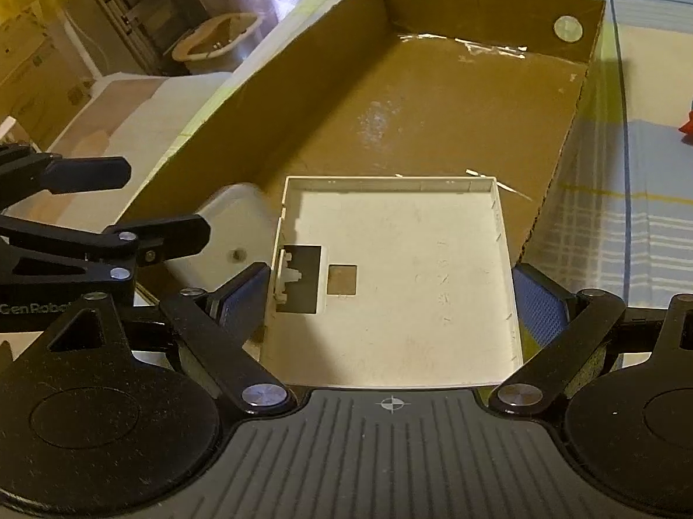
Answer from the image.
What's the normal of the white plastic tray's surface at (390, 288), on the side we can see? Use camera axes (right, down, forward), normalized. (-0.09, -0.39, -0.92)
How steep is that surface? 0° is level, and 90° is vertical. 14 degrees
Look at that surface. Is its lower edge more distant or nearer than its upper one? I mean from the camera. Nearer
